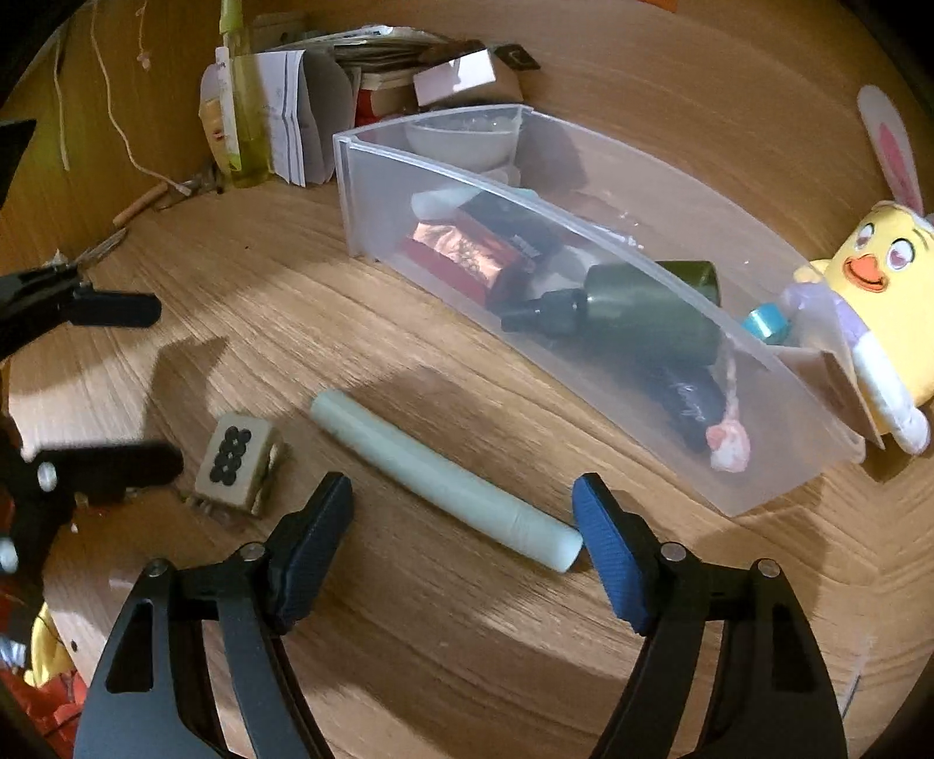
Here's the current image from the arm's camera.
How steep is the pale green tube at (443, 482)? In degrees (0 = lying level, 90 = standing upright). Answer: 2 degrees
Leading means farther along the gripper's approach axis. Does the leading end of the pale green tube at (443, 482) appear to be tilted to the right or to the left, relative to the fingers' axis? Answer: to the left
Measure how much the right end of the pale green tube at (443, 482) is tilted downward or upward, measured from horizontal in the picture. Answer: 32 degrees downward
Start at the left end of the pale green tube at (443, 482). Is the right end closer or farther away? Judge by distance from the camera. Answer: closer
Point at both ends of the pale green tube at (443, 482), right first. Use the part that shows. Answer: (576, 557) and (315, 397)
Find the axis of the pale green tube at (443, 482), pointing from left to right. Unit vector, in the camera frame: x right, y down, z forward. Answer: x=0.85, y=0.45, z=-0.28
